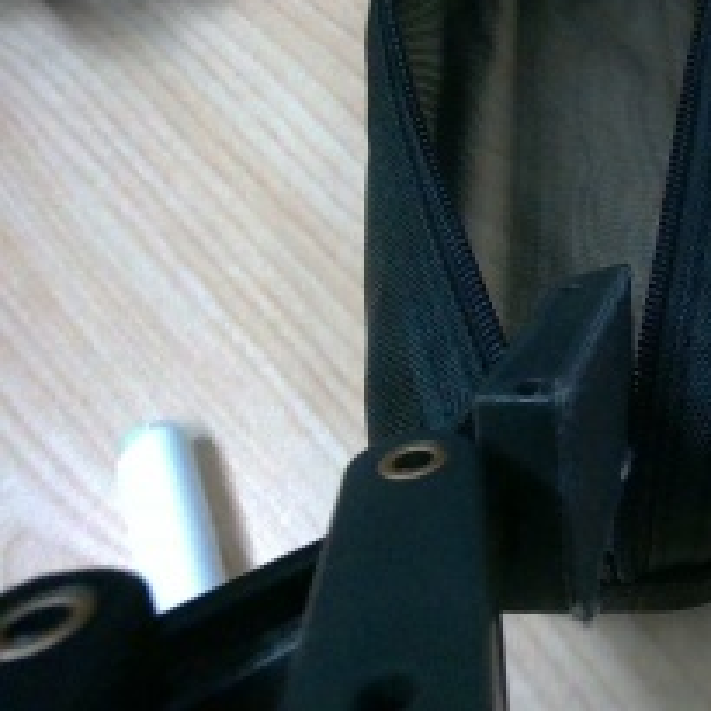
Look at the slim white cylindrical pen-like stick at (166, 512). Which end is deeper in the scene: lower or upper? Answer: upper
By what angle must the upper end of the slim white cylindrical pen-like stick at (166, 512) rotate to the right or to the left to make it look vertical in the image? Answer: turn it right by 14 degrees
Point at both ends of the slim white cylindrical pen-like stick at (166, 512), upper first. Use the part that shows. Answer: (143, 424) and (189, 601)
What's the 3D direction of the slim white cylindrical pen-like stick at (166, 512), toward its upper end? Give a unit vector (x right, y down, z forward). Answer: x=-0.31, y=-0.75, z=0.58
